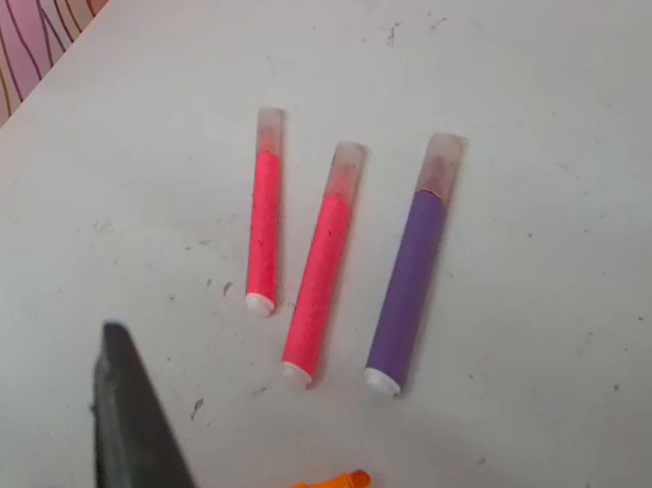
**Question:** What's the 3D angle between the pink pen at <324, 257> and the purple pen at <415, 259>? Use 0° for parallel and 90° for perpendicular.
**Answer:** 5 degrees

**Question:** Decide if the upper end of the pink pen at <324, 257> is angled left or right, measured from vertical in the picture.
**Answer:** right

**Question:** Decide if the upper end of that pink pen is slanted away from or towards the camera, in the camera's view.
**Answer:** away from the camera

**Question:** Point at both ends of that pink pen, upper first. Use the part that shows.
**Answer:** <351, 141> and <296, 381>

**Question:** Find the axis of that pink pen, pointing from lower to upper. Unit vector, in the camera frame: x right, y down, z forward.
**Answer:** (0.26, -0.84, 0.48)

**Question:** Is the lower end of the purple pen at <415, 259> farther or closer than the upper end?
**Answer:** closer

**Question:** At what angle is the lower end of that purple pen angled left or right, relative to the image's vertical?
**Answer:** left by 14 degrees

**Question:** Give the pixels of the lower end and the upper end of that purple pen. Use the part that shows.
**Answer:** <381, 392> and <447, 133>

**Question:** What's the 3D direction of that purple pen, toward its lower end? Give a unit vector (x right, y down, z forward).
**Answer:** (-0.34, 0.82, -0.46)

